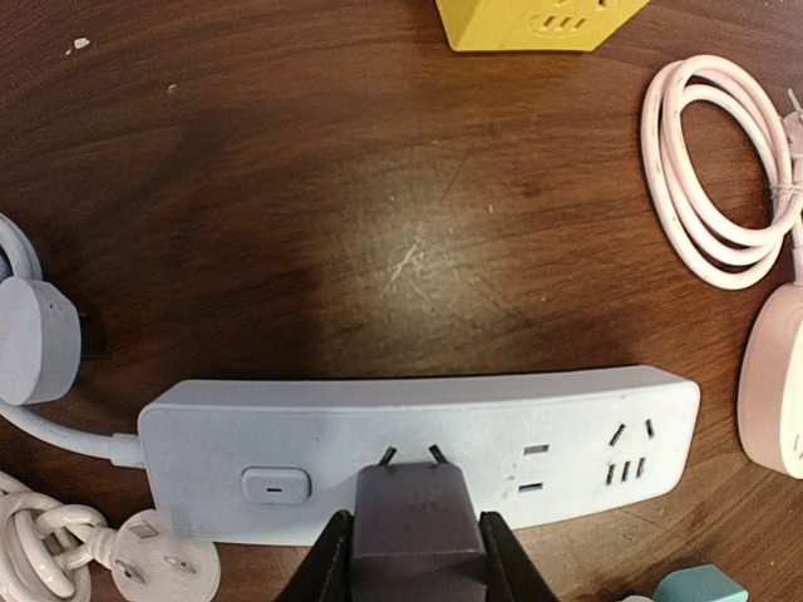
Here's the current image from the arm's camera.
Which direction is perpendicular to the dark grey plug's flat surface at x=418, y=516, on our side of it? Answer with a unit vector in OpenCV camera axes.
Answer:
[0.01, -0.99, -0.16]
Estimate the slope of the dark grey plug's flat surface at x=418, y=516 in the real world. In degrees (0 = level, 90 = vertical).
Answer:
83°
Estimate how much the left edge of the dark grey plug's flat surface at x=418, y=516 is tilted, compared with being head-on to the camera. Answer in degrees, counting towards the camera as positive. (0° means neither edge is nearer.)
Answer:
2
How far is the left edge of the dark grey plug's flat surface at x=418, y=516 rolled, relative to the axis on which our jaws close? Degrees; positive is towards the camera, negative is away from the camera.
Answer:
1
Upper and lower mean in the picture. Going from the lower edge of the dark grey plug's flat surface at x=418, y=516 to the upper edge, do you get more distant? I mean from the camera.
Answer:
Yep
